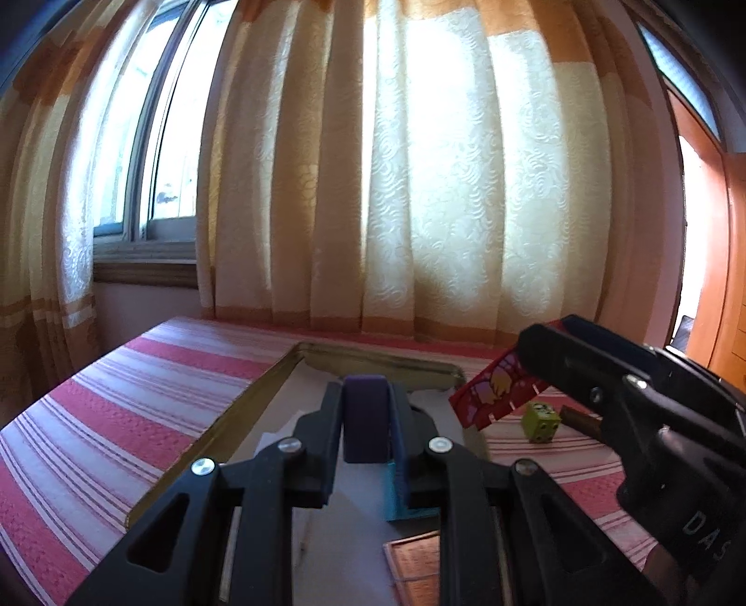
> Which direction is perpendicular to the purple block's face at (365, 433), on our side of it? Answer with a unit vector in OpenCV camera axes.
[0.10, -0.11, -0.99]
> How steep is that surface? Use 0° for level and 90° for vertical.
69 deg
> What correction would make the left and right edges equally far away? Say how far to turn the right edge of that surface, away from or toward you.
turn it 4 deg toward me
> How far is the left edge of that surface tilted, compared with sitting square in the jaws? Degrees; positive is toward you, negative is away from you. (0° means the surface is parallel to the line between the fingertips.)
3
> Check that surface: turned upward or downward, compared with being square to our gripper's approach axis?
up
